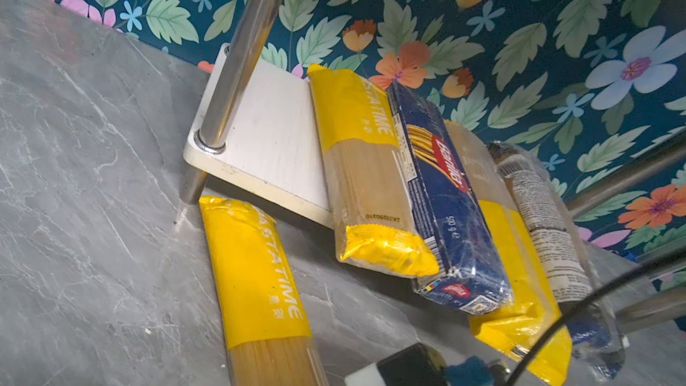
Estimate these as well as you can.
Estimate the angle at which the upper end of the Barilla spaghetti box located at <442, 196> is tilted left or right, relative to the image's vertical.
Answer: left by 19°
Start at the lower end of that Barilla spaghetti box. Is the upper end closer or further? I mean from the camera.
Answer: further
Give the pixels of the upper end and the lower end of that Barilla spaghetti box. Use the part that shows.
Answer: <401, 78> and <482, 314>
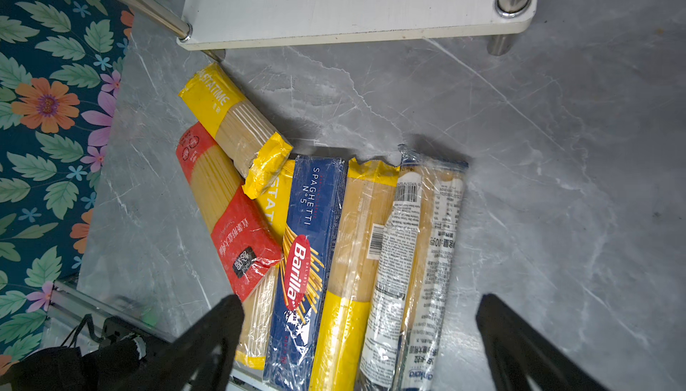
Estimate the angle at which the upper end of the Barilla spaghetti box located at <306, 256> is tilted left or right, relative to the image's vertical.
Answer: right by 9°
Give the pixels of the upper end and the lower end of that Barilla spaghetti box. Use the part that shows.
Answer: <323, 155> and <284, 390>
